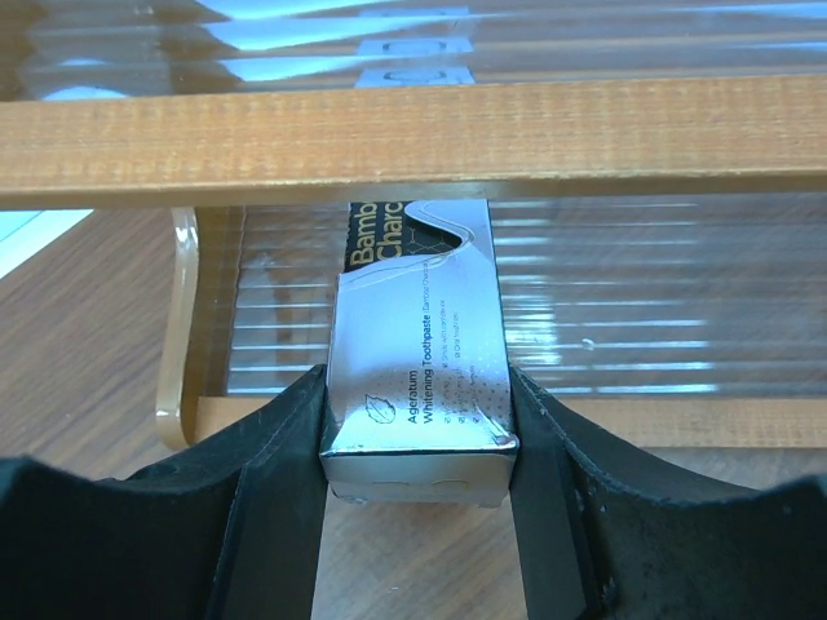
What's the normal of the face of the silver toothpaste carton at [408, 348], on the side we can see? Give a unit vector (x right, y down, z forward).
(0.00, -0.54, -0.84)
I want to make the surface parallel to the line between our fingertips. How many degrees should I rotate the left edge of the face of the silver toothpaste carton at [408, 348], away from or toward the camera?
Turn it 1 deg away from the camera.
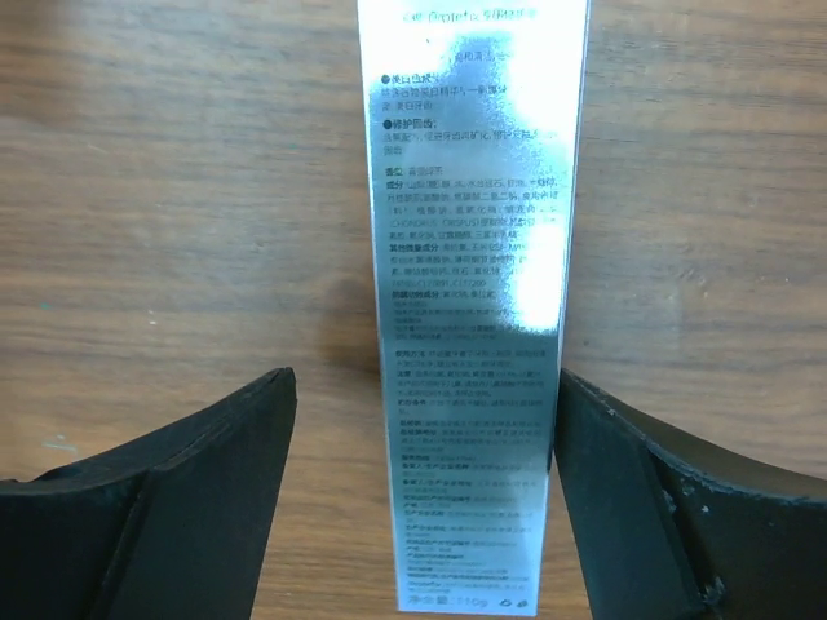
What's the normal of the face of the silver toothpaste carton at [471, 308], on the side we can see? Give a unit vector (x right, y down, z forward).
(-0.09, 0.35, -0.93)
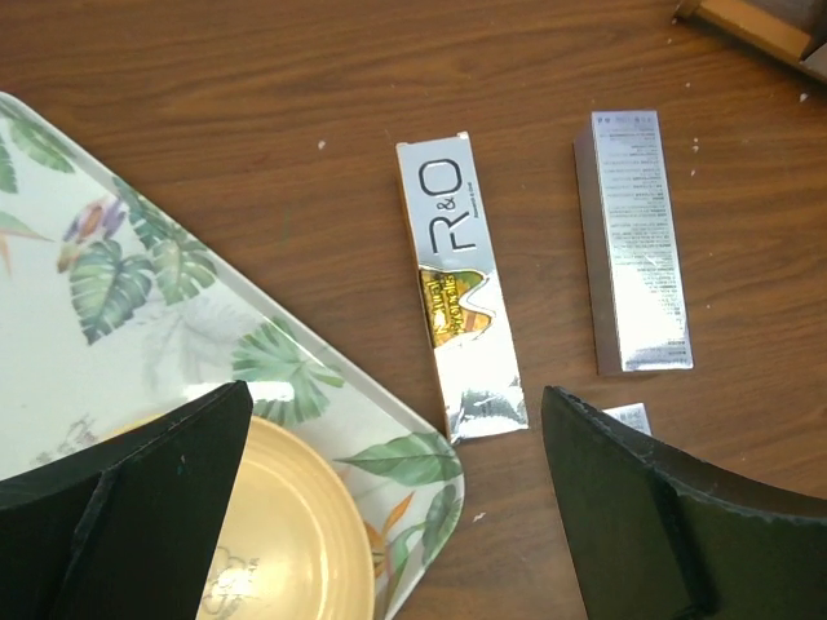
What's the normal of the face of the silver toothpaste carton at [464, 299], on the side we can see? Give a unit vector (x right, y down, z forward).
(-0.04, -0.20, -0.98)
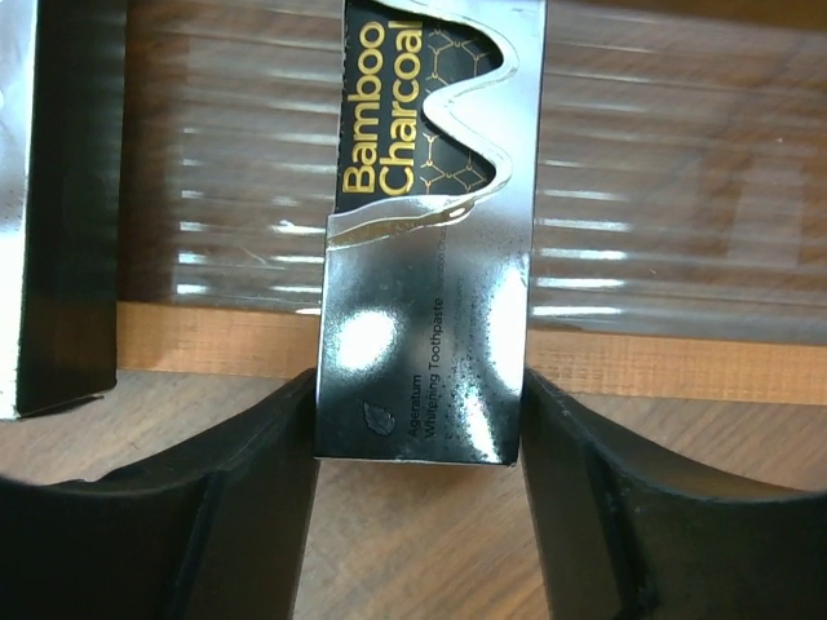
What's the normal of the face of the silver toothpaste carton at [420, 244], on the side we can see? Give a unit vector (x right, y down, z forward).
(-0.01, -0.04, -1.00)
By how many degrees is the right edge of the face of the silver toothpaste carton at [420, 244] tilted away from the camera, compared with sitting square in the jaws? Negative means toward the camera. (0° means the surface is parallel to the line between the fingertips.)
1
